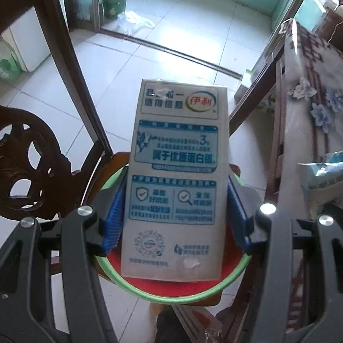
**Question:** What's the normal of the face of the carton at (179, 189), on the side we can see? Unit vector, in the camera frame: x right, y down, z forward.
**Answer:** (0.03, -0.05, -1.00)

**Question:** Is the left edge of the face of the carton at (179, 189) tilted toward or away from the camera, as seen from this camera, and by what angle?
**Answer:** Toward the camera by 4 degrees.

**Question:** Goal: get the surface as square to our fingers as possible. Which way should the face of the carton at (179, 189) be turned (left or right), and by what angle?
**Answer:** Turn it left by 3 degrees.

